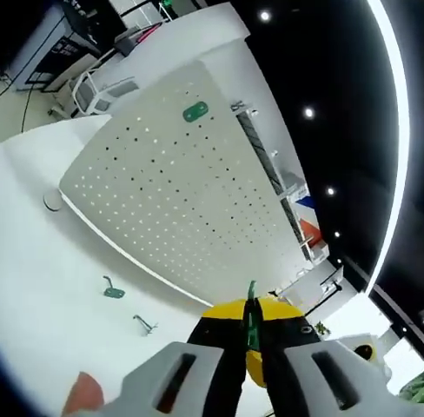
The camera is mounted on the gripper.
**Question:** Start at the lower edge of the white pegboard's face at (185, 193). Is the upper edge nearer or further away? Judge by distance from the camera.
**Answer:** nearer

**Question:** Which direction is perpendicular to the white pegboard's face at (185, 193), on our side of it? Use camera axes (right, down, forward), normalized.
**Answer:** x=0.22, y=0.48, z=-0.85

